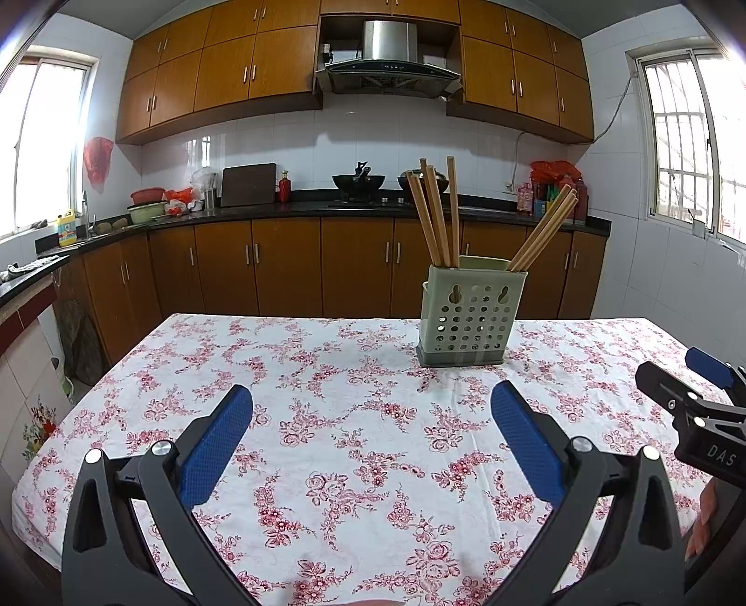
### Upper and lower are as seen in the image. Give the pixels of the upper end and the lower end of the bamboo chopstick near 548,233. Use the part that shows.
576,192 and 518,272

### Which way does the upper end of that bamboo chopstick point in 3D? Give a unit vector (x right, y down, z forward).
[0.39, -0.69, -0.61]

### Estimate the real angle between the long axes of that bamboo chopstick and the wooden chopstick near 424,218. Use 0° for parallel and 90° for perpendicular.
42°

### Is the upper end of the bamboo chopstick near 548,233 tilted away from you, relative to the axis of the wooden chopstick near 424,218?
yes

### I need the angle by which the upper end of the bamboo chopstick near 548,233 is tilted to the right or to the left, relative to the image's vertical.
to the right by 36°

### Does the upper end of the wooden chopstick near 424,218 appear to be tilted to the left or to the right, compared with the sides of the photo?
to the left

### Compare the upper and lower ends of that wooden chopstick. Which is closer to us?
the upper end

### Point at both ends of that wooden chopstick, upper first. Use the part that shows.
410,170 and 438,266

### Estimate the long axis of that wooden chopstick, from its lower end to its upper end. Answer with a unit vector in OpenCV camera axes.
[-0.34, -0.70, -0.63]

